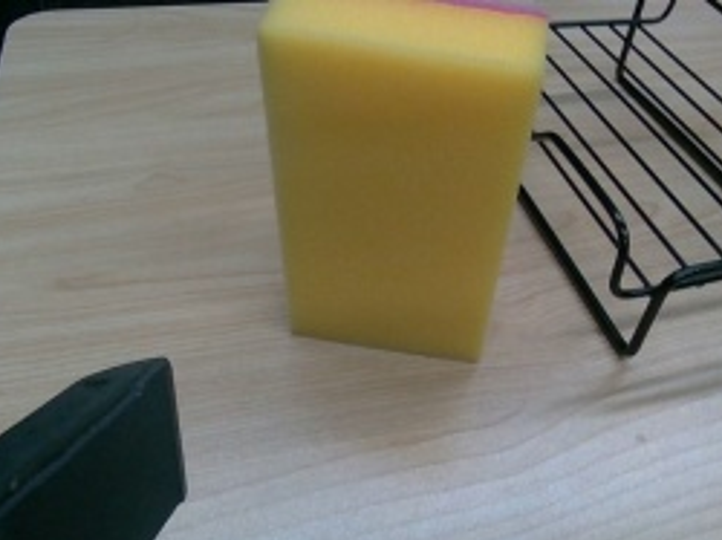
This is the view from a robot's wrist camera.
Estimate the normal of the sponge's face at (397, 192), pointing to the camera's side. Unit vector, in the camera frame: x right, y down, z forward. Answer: x=-0.21, y=0.66, z=-0.72
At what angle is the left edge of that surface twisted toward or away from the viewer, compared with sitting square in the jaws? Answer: 8° away from the viewer
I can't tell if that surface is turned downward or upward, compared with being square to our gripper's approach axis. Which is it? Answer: downward
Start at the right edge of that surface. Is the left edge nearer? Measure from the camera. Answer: no
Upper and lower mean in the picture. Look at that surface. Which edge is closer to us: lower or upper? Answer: the upper edge
